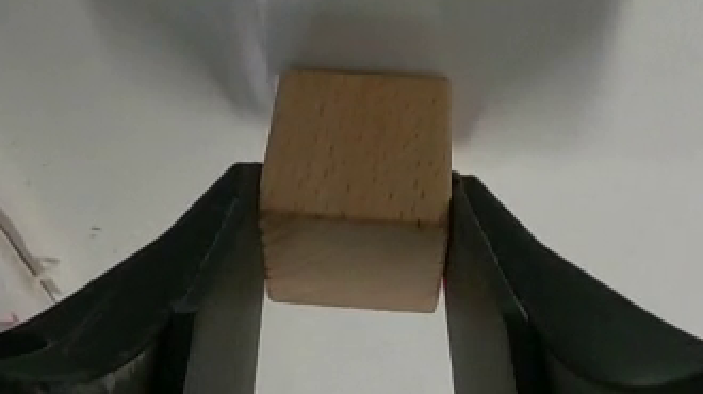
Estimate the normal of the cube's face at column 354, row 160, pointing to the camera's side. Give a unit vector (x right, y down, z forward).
[0.01, -0.49, -0.87]
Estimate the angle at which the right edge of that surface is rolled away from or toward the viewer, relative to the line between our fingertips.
1° away.
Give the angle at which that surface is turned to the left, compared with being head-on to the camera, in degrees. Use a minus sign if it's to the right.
-1
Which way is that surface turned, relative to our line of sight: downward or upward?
Up.
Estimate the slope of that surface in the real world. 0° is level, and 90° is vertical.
86°.
